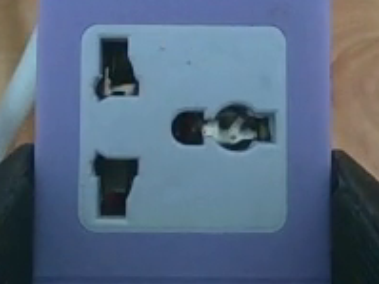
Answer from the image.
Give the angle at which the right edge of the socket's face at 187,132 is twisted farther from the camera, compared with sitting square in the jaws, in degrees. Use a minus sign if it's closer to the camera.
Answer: 1
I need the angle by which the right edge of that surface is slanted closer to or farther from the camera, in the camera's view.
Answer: 0 degrees.
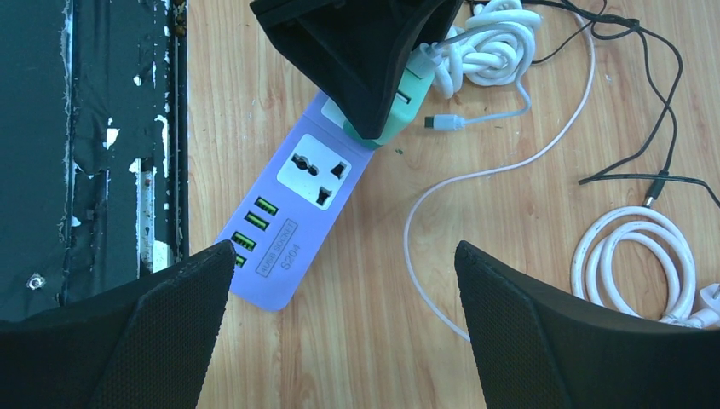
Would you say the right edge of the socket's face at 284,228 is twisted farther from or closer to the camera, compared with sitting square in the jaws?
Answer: Farther.
